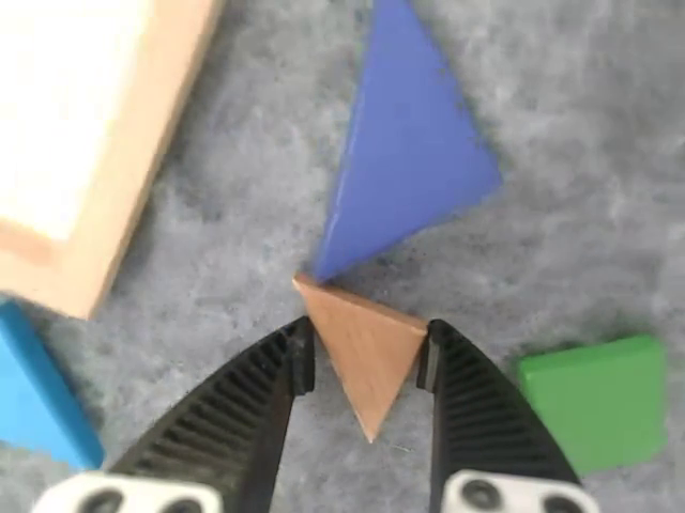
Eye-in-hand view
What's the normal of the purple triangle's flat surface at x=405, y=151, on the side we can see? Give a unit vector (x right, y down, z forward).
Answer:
(0.04, 0.35, -0.94)
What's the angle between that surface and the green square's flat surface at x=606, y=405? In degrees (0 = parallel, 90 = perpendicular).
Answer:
5°
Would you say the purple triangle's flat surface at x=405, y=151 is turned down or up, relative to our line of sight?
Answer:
down
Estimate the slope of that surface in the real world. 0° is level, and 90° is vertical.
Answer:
1°
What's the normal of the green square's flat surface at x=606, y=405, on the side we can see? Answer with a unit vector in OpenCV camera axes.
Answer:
(0.12, 0.37, -0.92)
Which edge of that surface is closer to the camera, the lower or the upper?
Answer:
upper
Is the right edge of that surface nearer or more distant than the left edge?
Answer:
more distant
